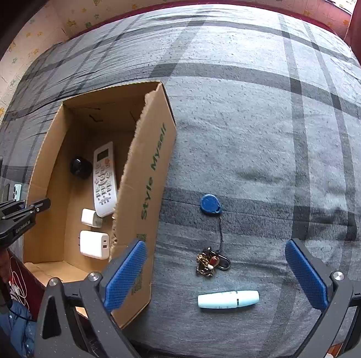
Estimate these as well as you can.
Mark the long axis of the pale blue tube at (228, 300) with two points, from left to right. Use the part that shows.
(197, 301) and (259, 296)
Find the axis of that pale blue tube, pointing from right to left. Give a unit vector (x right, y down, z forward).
(-0.98, 0.07, 0.19)
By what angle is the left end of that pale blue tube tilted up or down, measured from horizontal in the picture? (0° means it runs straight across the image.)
5 degrees down
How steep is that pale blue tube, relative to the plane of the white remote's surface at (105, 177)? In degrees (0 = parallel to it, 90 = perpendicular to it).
2 degrees
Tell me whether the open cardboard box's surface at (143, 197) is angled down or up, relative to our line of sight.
Down
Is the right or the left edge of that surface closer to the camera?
Left
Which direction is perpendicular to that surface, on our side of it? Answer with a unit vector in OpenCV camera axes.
(0.96, 0.11, -0.27)
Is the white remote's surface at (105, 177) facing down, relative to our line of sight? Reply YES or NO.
NO
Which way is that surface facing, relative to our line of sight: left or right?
Left
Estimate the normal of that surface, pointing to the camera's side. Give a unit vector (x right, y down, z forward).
(-0.24, -0.40, -0.89)
